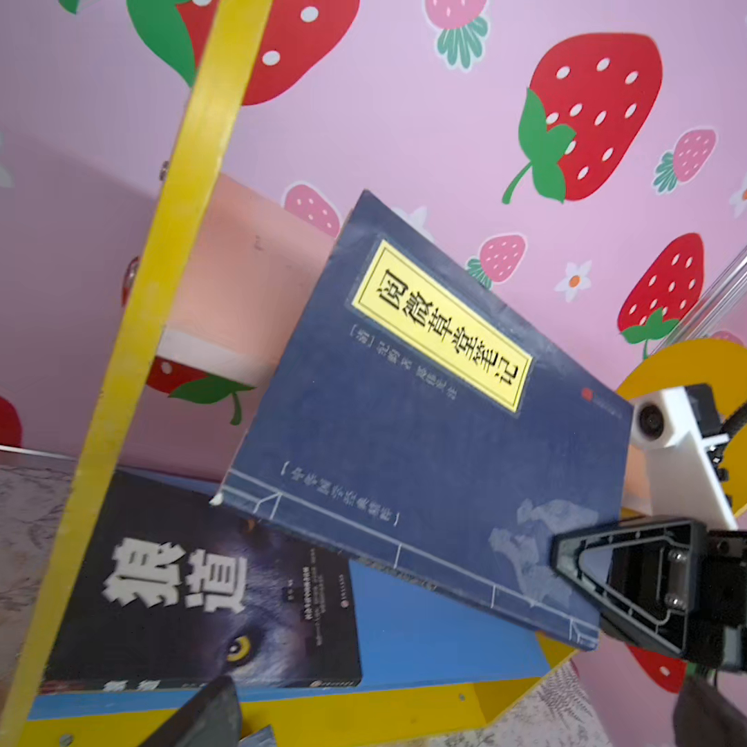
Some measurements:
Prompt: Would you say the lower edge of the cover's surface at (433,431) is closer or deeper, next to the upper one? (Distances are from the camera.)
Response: Closer.

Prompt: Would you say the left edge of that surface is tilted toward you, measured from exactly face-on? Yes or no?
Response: Yes.

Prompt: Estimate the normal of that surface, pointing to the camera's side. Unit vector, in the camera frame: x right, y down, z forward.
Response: x=0.36, y=-0.33, z=-0.87

